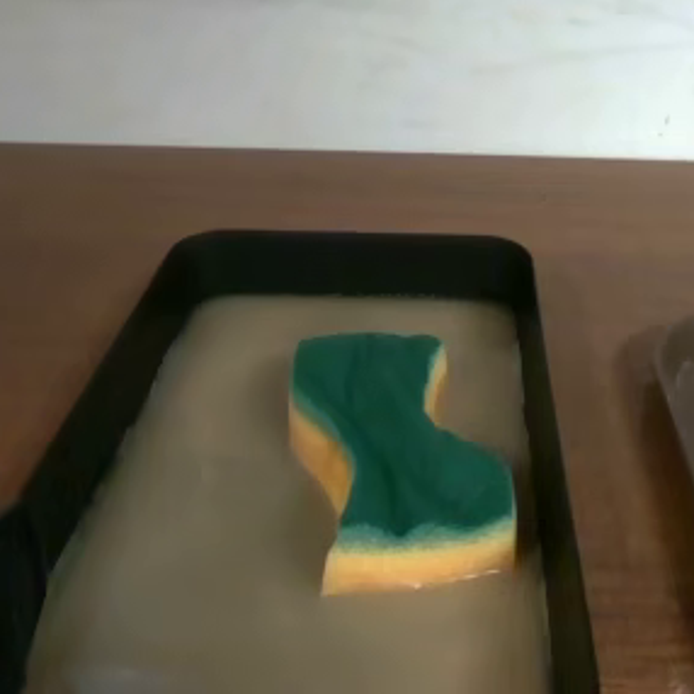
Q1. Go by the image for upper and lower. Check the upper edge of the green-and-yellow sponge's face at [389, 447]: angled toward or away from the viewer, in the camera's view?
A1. Away

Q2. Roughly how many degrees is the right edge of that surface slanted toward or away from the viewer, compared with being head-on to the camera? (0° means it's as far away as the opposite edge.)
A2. Toward by 3°

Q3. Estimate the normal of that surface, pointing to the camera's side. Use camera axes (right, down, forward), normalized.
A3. [-0.06, -0.77, -0.63]

